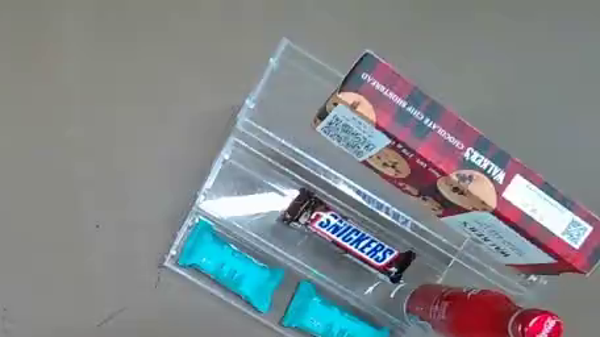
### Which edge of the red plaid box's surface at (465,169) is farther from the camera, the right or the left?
the right edge

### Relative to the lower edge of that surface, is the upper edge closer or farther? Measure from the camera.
farther

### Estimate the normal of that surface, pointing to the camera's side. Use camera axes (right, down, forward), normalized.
(0.20, -0.20, -0.96)

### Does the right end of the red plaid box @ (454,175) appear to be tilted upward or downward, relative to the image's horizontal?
downward

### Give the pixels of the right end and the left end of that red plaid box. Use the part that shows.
(590,271) and (334,90)

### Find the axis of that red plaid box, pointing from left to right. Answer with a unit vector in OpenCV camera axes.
(0.82, 0.58, 0.02)

